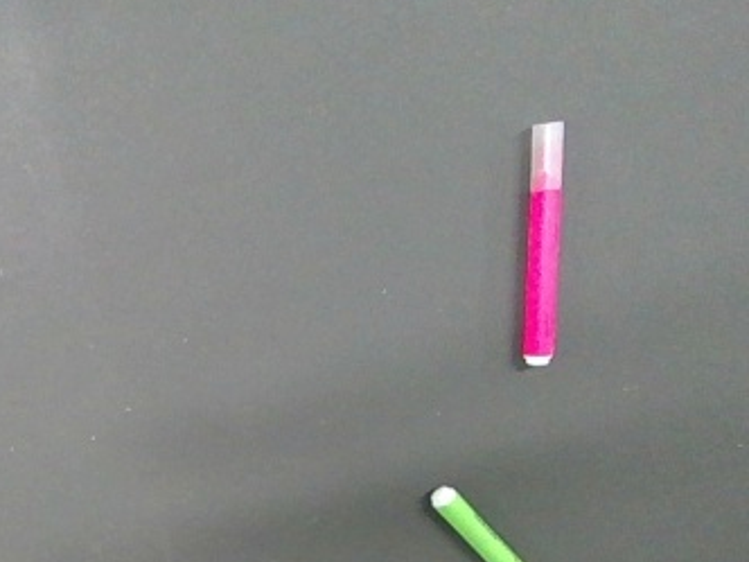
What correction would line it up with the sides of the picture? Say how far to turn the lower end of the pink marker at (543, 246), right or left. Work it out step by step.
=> Ends: lower (537, 364); upper (548, 122)
Result: Turn it right by 3°
